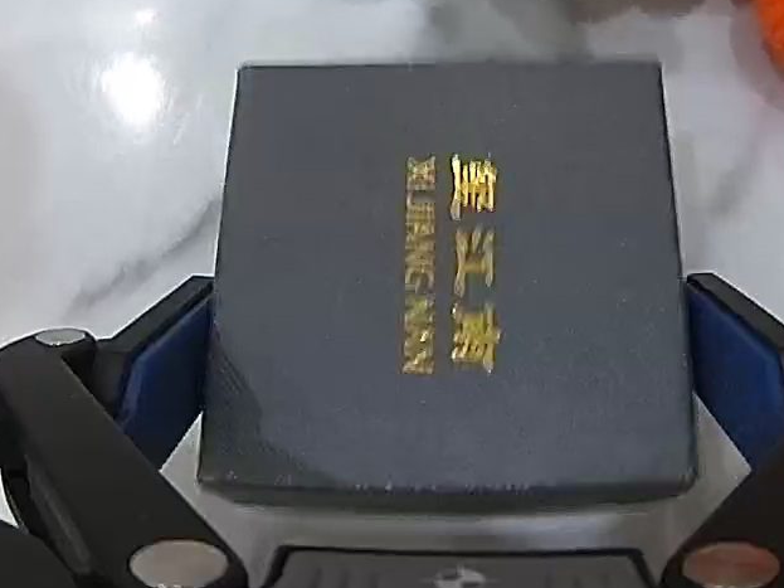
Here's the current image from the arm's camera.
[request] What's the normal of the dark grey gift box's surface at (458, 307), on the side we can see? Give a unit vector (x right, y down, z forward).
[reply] x=-0.09, y=-0.28, z=-0.96
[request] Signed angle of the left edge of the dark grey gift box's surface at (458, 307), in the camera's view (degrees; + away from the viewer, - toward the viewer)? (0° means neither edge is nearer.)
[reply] 1
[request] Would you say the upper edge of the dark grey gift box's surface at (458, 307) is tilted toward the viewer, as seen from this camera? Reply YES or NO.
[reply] NO
